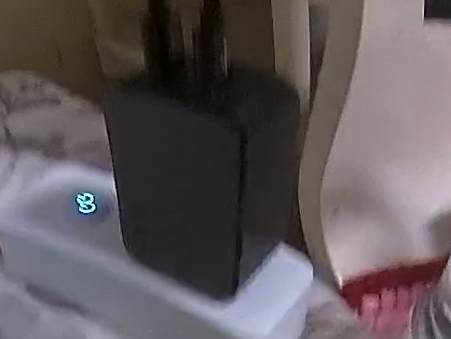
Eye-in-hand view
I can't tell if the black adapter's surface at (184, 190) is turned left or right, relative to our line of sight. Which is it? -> left
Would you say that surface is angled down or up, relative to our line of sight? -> down
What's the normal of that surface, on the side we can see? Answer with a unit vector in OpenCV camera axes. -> (-0.45, 0.46, -0.77)
